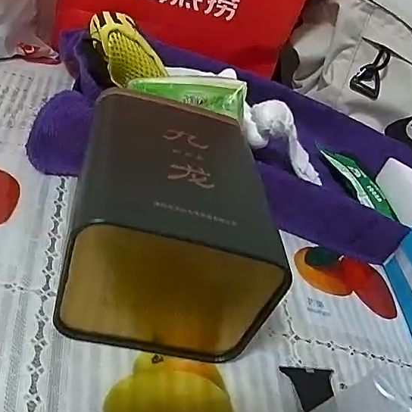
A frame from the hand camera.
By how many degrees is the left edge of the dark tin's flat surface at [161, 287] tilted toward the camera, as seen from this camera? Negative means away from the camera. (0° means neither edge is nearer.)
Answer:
2
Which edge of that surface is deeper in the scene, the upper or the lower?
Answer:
The lower edge
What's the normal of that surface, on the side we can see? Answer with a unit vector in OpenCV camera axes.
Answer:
[0.09, 0.58, -0.81]
